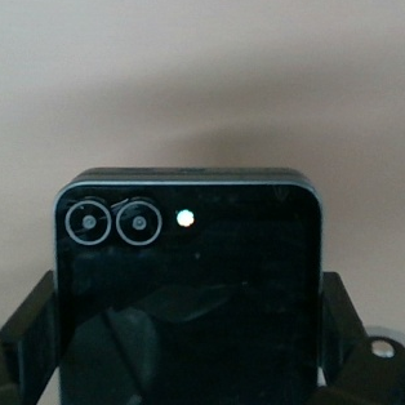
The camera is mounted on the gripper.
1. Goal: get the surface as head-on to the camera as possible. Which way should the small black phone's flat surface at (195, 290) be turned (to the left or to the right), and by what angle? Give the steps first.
Normal (right, down, forward): (-0.03, 0.26, -0.96)
Result: turn it 3° right
